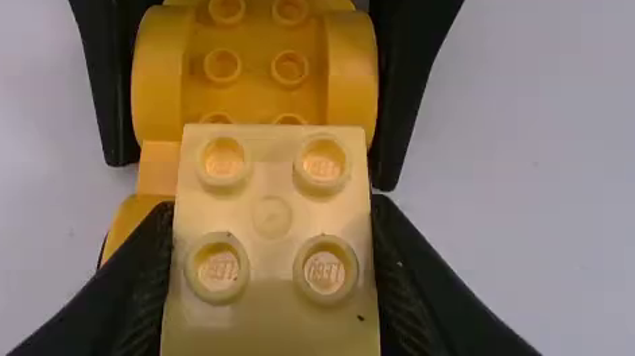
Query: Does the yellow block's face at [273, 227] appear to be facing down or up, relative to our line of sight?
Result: Up
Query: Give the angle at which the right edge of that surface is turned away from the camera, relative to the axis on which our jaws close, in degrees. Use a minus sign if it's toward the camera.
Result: 1
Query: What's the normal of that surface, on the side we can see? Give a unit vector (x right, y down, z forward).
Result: x=0.09, y=-0.25, z=-0.96
